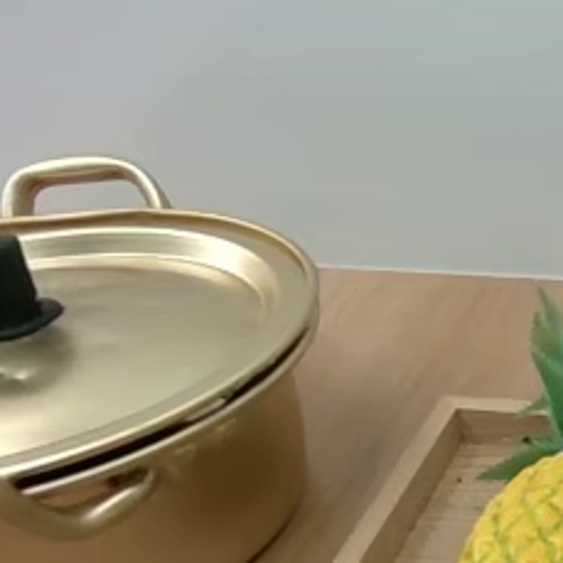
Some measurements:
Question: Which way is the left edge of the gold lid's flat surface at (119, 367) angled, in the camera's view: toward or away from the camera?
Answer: away from the camera

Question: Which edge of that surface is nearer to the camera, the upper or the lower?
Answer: the lower edge

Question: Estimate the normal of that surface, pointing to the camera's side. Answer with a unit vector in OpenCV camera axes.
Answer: [-0.09, -0.89, -0.44]

